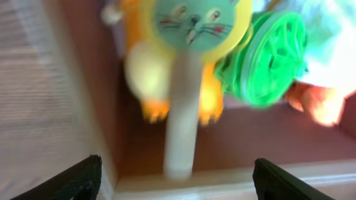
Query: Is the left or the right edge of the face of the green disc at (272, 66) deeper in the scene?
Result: Right
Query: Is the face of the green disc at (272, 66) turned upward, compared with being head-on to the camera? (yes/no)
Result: No
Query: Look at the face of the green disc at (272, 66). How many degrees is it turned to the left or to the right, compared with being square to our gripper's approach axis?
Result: 15° right
